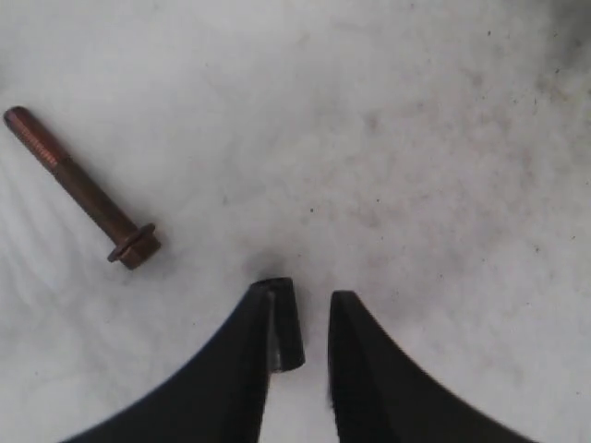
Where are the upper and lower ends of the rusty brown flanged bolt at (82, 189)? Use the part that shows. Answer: (10, 109) and (147, 259)
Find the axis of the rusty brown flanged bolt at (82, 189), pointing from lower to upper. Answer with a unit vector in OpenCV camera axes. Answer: x=-0.67, y=-0.74, z=-0.02
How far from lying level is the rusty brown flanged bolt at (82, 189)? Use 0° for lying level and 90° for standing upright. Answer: 7 degrees
